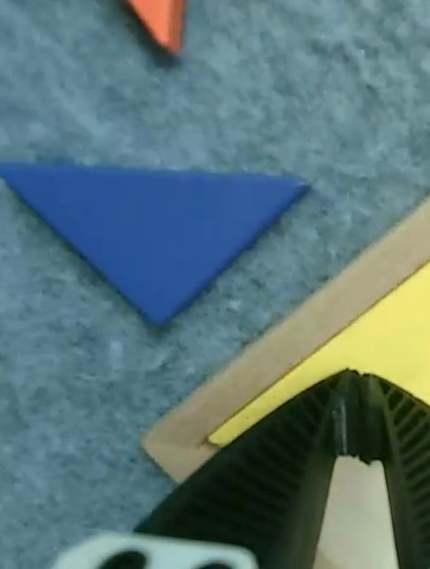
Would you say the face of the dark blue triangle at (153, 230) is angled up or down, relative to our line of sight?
Down

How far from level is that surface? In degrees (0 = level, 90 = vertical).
1 degree

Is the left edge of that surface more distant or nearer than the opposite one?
More distant

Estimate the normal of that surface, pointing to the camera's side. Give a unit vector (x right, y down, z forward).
[-0.29, 0.22, -0.93]

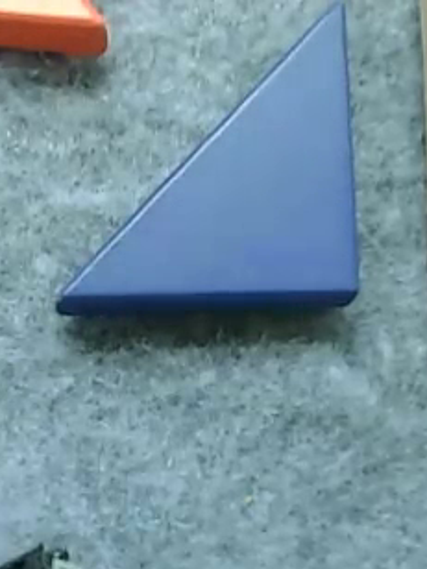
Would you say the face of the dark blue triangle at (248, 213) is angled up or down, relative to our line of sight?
Up

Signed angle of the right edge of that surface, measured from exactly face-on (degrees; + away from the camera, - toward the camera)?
6

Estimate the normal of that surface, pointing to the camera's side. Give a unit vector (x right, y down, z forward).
[0.06, -0.30, -0.95]

